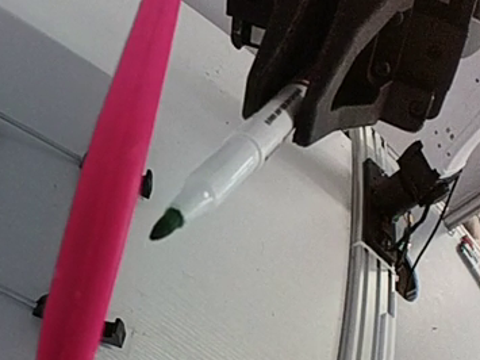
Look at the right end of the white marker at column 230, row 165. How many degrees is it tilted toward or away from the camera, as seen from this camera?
away from the camera by 52 degrees
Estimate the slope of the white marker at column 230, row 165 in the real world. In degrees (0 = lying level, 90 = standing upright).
6 degrees
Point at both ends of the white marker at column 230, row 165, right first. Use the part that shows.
column 306, row 88 and column 151, row 240
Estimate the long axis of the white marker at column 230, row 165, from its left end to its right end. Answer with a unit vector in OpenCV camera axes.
[0.47, -0.48, 0.74]
